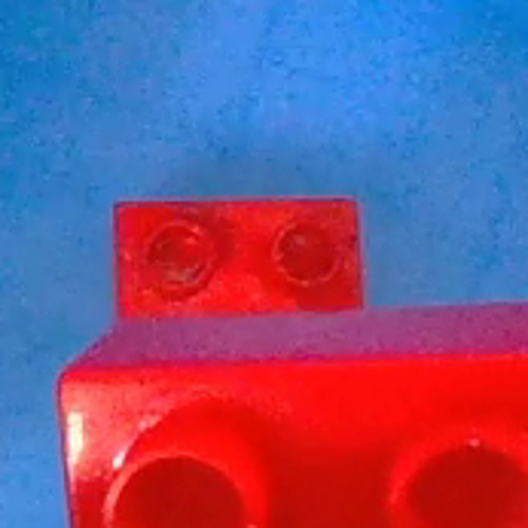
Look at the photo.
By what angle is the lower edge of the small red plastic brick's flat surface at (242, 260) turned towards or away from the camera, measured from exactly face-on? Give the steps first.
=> Normal (right, down, forward): [0.09, -0.12, -0.99]
Result: 7° towards
